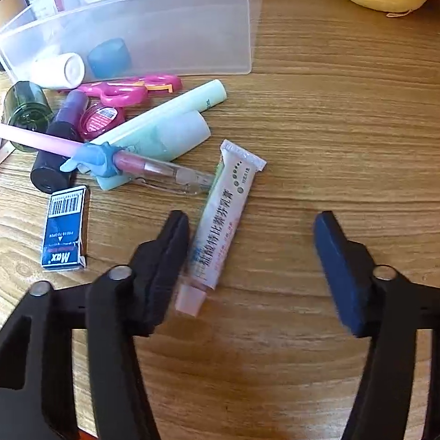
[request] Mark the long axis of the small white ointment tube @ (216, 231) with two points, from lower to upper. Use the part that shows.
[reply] (188, 314) and (245, 146)
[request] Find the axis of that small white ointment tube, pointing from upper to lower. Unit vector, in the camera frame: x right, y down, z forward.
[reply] x=-0.31, y=0.92, z=-0.24
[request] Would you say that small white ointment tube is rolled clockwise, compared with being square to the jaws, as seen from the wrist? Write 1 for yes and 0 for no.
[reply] 1
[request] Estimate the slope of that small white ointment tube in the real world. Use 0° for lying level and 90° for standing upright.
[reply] 8 degrees.
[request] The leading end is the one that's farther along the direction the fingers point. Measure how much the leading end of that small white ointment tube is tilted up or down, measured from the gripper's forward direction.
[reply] 45 degrees up.
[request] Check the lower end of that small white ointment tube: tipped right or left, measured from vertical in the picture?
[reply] Left.
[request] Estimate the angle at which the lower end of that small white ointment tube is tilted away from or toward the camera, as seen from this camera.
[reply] 13 degrees toward.
